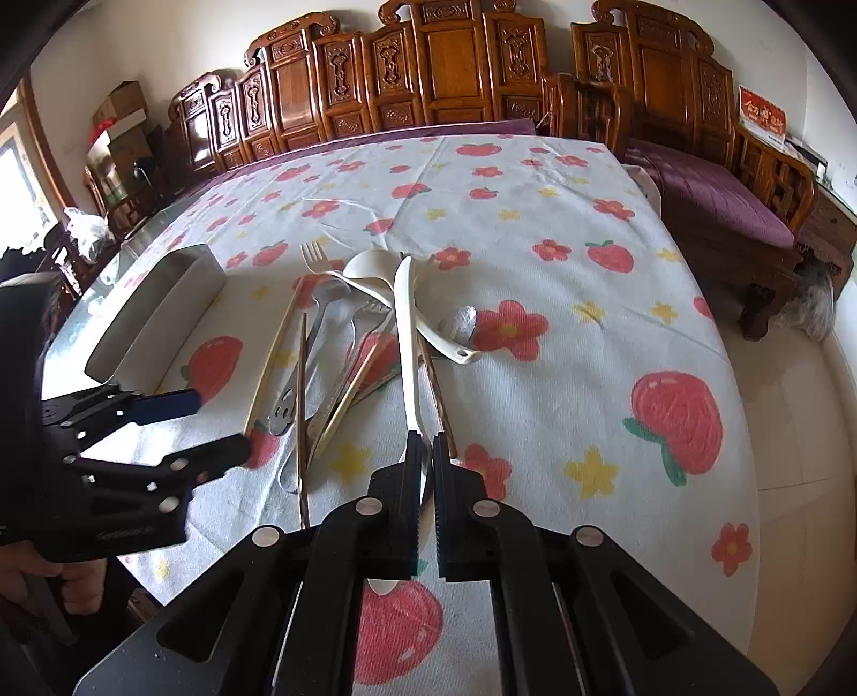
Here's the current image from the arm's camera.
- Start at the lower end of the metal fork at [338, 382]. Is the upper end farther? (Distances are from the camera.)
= yep
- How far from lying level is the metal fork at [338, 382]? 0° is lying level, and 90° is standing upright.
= 3°
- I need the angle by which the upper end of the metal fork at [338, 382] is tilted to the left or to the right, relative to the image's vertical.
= 25° right
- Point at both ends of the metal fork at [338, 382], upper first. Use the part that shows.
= [378, 301] and [302, 464]
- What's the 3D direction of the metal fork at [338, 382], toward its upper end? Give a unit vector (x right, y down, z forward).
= x=0.30, y=-0.80, z=0.52
